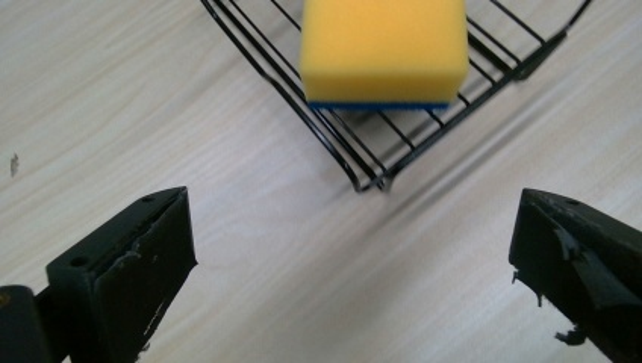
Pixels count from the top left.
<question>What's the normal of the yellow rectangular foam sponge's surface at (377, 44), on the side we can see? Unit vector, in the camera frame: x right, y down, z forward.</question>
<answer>x=-0.09, y=-0.23, z=-0.97</answer>
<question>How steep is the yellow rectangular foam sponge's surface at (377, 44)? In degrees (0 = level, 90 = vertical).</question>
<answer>3°.</answer>
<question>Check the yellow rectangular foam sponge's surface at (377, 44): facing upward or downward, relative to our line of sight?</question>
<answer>Upward.</answer>
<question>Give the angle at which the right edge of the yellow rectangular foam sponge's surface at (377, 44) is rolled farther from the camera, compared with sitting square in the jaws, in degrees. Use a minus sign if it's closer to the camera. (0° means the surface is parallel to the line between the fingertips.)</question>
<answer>-5</answer>
